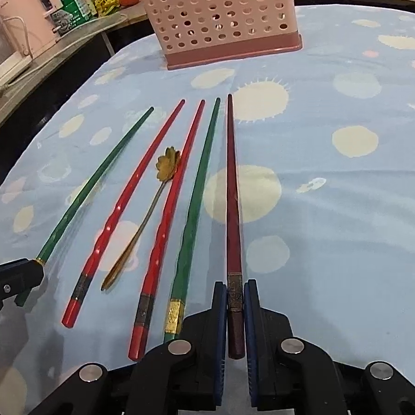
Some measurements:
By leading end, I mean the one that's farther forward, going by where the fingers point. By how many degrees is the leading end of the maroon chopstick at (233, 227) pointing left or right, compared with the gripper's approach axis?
Left by 2 degrees.

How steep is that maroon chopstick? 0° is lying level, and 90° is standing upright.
10 degrees.

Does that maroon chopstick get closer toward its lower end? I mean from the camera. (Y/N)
Y

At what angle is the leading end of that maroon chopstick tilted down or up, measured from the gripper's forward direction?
Up by 30 degrees.

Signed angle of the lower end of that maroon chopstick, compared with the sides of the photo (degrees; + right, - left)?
2

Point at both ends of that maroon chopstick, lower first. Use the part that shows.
(237, 359) and (229, 94)

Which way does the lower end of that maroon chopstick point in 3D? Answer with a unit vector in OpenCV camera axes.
(-0.04, 0.67, -0.74)

